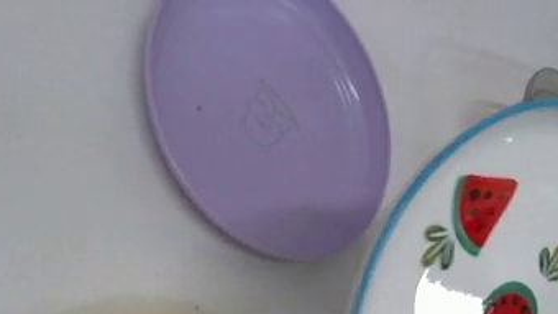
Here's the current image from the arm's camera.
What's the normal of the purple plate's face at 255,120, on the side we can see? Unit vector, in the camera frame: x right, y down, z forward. (0.58, -0.27, -0.77)
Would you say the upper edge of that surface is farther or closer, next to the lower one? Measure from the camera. farther
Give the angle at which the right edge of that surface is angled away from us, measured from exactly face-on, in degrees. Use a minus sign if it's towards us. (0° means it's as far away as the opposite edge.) 36
